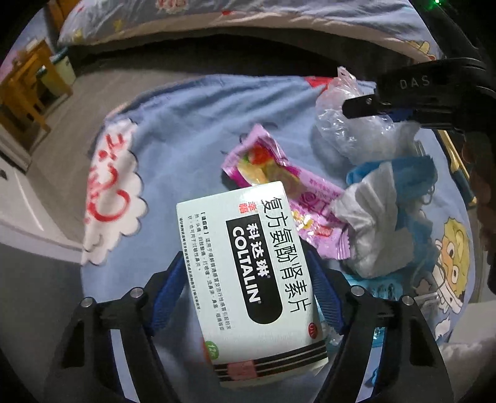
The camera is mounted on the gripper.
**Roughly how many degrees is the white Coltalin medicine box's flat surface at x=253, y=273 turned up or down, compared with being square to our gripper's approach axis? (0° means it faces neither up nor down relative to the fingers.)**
Up by 39°

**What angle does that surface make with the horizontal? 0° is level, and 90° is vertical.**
5°

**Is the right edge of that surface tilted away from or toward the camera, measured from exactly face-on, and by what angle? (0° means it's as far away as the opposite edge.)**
Away by 3°

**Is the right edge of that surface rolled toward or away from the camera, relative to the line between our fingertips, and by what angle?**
Away by 1°

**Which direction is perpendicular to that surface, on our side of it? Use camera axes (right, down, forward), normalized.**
[0.03, -0.42, -0.91]

